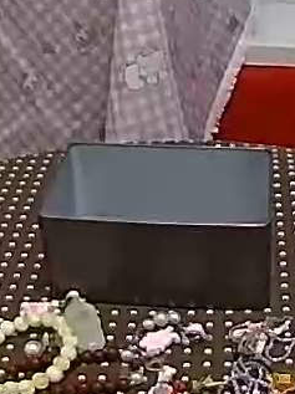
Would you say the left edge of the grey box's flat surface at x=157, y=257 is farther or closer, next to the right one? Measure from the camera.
Farther.
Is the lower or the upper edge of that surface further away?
Lower.
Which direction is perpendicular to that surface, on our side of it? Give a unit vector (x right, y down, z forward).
[-0.14, 0.54, -0.83]
